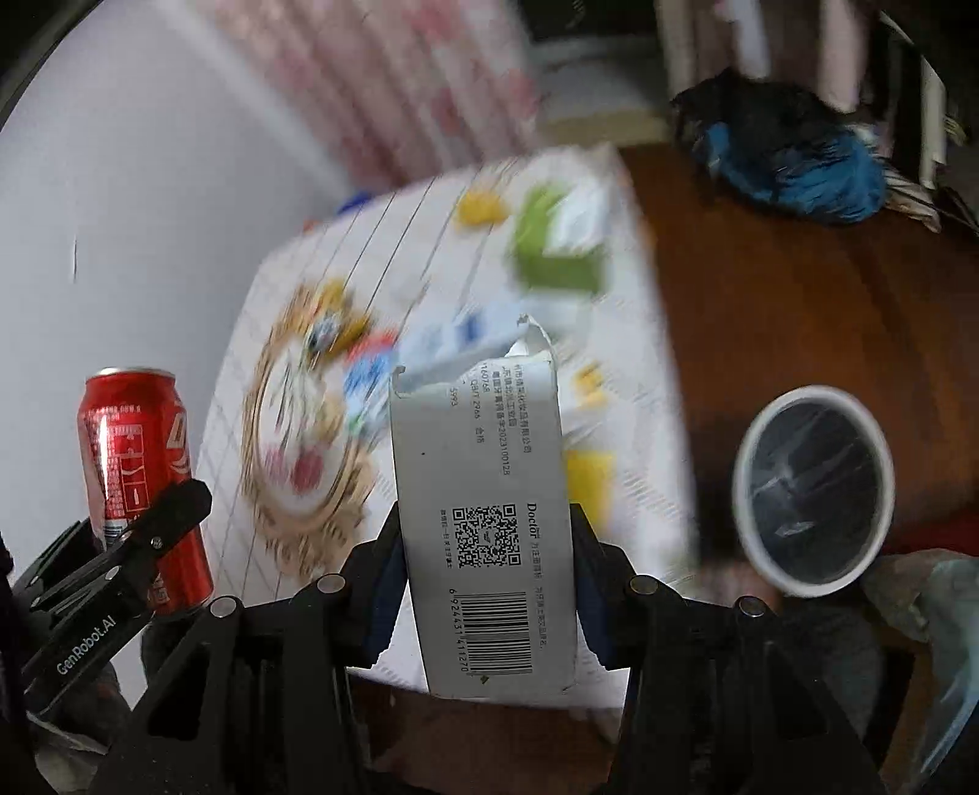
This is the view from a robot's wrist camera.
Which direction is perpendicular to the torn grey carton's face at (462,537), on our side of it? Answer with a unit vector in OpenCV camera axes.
x=-0.09, y=-0.13, z=-0.99
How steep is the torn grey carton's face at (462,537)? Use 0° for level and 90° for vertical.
21°
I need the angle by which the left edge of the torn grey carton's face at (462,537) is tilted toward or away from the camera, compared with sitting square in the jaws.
6° away
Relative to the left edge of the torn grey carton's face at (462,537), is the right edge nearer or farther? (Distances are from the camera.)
nearer
